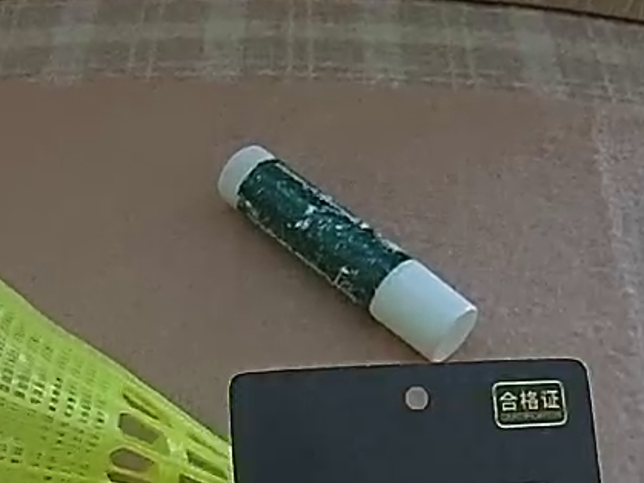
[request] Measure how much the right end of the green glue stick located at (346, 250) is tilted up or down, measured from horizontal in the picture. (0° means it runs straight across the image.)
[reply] 38° down
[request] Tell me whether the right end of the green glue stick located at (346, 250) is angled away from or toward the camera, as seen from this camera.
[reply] toward the camera
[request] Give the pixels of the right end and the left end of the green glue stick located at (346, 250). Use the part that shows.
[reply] (462, 343) and (229, 159)
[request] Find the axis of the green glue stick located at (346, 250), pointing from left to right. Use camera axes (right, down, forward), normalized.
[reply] (0.70, 0.57, -0.43)
